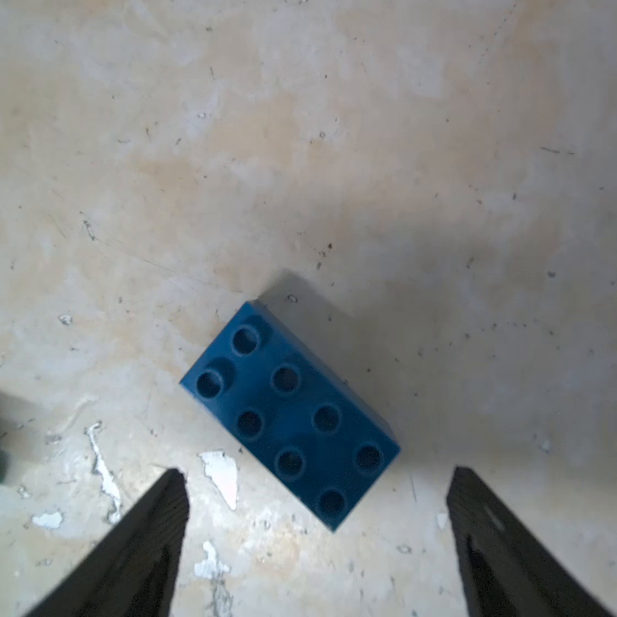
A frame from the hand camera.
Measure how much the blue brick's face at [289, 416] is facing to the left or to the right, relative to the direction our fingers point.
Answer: 1 degree to the left
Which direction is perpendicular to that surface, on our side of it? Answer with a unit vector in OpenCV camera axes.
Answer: [-0.02, 0.05, -1.00]
